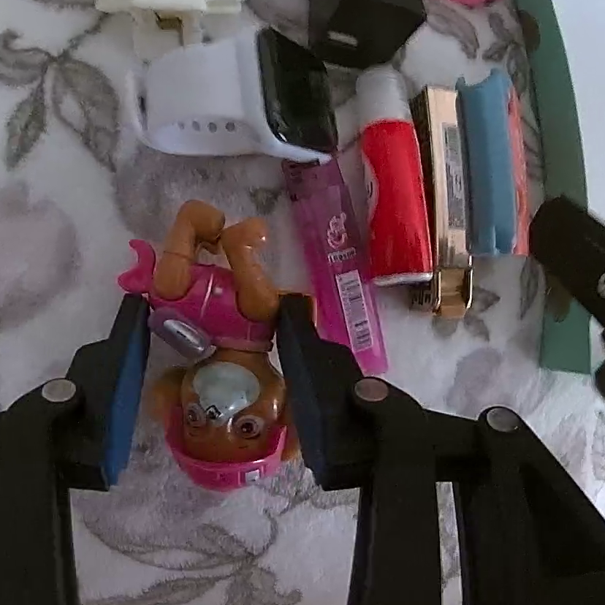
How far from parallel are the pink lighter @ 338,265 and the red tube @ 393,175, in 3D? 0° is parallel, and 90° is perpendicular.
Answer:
17°
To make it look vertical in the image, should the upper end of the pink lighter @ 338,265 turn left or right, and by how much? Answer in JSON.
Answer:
{"turn": "right", "degrees": 17}
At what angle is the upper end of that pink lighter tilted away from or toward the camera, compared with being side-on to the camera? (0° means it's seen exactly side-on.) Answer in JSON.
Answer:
{"direction": "toward", "degrees": 4}
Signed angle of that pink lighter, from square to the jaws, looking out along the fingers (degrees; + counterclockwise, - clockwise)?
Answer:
18
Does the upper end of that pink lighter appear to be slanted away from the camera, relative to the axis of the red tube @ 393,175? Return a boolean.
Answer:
false
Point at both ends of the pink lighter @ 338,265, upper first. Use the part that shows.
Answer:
303,154 and 369,377
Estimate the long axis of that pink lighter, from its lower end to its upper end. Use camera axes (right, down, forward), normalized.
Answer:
[-0.29, -0.95, -0.12]
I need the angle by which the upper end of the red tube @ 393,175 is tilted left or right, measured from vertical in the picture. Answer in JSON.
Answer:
{"direction": "left", "degrees": 7}
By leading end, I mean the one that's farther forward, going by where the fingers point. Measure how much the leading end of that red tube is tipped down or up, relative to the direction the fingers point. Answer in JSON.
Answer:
{"direction": "up", "degrees": 59}
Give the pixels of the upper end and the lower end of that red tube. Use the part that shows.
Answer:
377,66 and 403,284
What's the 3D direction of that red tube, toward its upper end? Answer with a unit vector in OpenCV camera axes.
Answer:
[-0.03, -1.00, 0.02]
